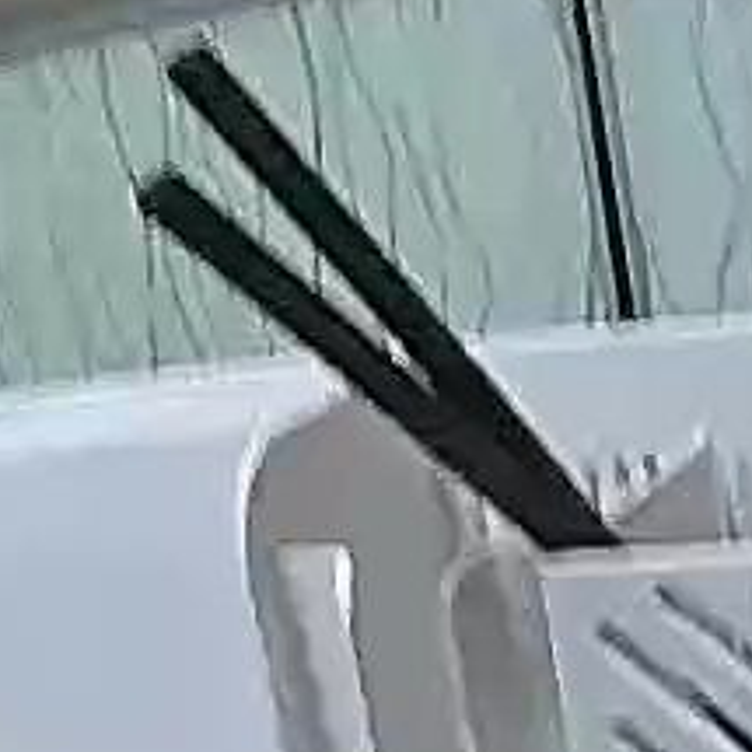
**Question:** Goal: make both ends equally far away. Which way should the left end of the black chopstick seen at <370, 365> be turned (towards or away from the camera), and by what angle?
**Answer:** Turn it away from the camera by 16°

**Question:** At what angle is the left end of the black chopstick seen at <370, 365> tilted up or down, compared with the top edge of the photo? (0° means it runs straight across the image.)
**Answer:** Up by 39°

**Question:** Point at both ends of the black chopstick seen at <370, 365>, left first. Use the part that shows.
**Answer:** <136, 182> and <600, 554>

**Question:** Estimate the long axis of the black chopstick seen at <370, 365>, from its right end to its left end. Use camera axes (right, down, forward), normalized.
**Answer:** (-0.74, -0.61, -0.28)

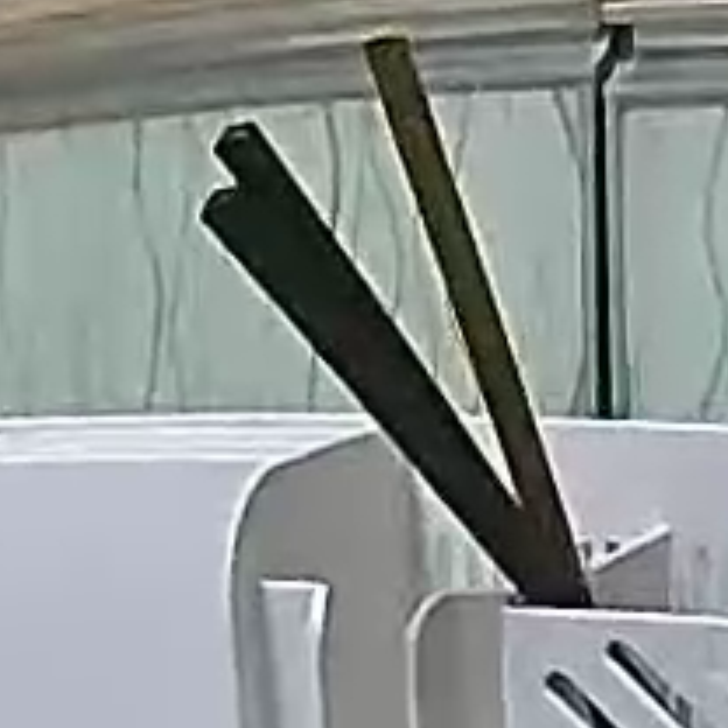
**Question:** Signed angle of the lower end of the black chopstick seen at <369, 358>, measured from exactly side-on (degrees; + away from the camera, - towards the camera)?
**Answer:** 15

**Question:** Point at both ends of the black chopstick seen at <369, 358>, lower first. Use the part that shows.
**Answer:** <531, 577> and <206, 143>

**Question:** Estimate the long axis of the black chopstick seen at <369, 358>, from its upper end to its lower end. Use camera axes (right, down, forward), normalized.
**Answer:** (0.57, 0.78, 0.25)

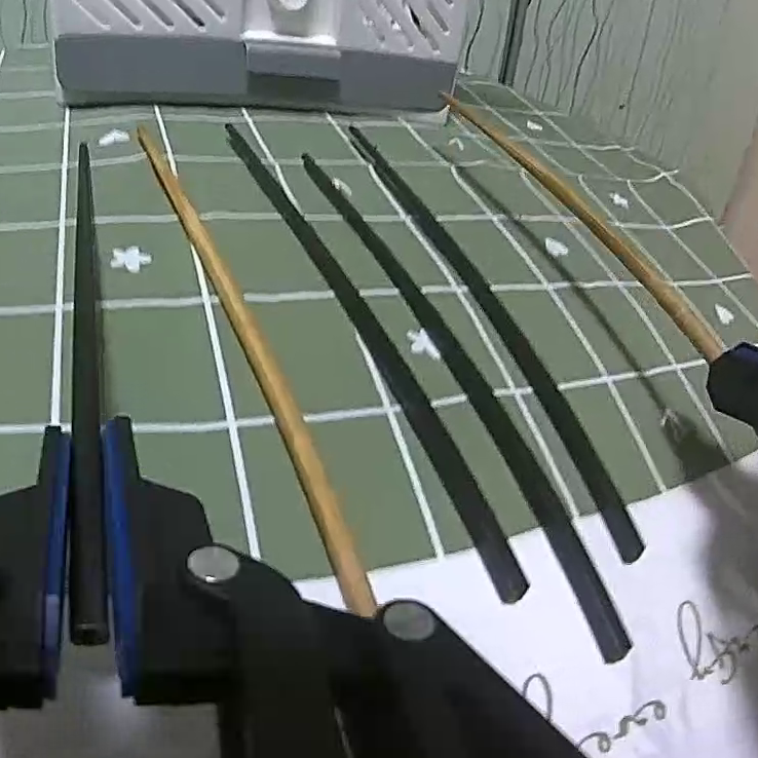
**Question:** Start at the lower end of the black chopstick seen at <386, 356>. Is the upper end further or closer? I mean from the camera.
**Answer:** Further

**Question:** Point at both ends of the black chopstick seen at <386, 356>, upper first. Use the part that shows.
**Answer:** <224, 126> and <518, 599>

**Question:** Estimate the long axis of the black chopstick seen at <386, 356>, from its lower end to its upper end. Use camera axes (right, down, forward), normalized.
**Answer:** (-0.45, -0.73, 0.52)

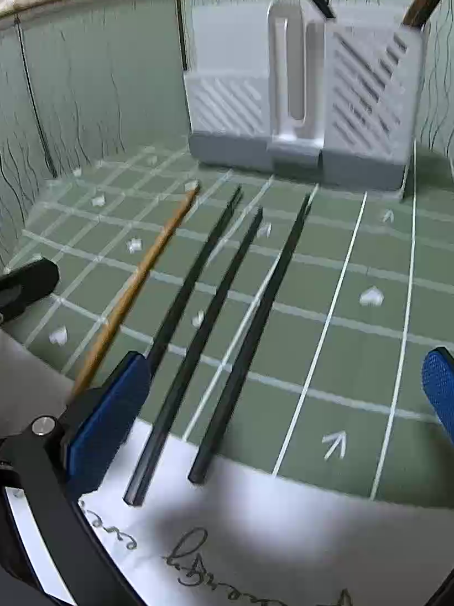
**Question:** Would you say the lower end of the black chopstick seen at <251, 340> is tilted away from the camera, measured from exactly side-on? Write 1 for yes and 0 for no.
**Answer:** 0

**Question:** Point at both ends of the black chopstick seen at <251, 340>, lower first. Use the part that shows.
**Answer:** <194, 483> and <309, 195>

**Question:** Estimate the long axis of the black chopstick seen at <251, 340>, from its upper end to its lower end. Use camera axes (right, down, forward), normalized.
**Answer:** (-0.37, 0.74, -0.57)

